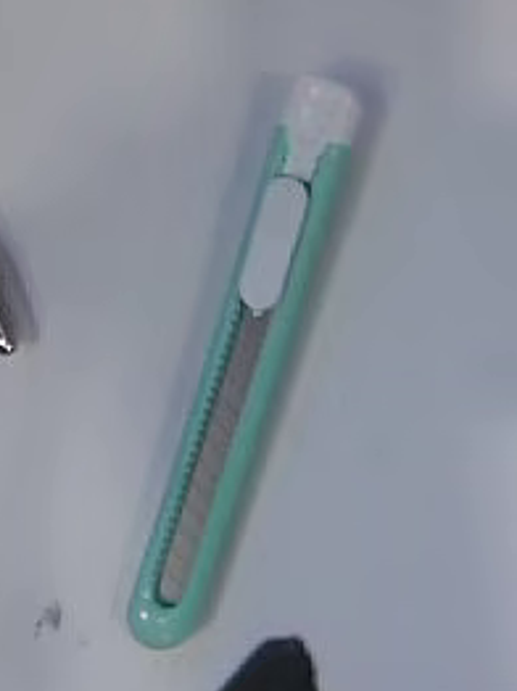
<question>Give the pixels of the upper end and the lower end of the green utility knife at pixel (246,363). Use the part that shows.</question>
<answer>(334,83) and (155,647)</answer>
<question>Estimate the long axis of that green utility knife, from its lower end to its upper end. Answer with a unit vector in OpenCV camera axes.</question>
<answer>(0.30, -0.95, -0.14)</answer>
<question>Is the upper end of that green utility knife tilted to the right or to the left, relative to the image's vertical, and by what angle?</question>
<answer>right by 18°</answer>
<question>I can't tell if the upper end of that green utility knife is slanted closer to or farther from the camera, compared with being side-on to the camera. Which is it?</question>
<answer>closer</answer>
